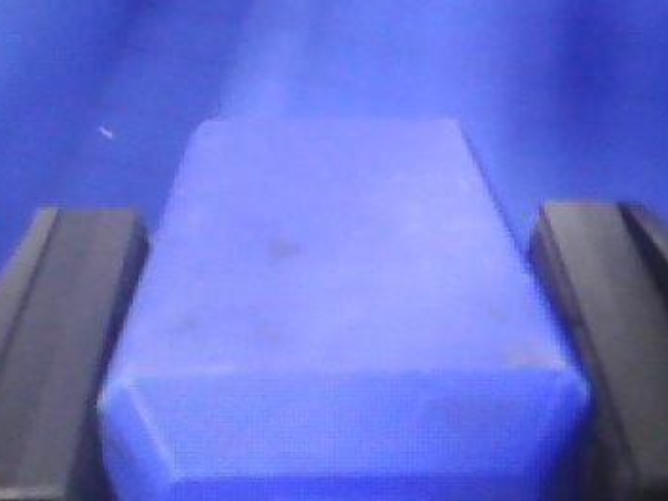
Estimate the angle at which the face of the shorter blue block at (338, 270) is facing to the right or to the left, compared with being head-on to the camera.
2° right
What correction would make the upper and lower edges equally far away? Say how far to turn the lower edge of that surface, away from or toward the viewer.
turn it 52° away from the viewer
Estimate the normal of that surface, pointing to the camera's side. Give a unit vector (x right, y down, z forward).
[0.02, -0.80, -0.60]
